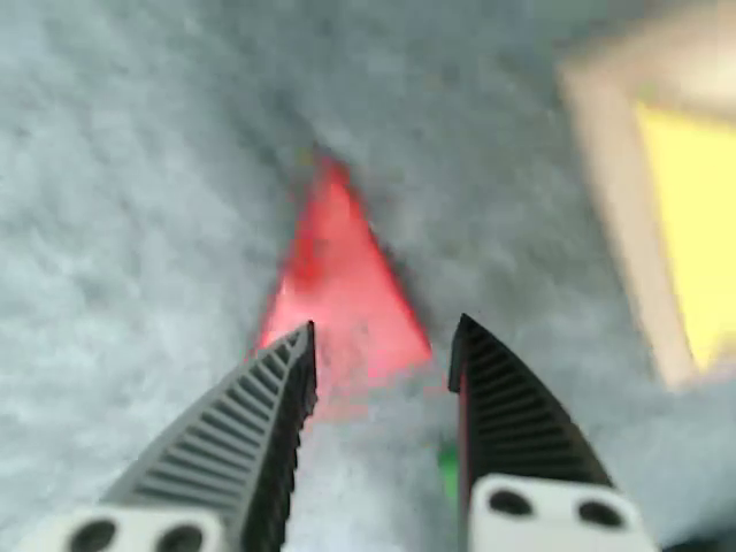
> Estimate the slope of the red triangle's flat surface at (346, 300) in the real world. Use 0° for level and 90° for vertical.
1°.
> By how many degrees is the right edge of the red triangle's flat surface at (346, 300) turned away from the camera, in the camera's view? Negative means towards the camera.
4
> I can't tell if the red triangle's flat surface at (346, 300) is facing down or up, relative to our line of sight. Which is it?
Down.
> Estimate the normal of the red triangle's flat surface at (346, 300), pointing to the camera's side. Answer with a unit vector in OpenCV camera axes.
[0.08, 0.63, -0.77]
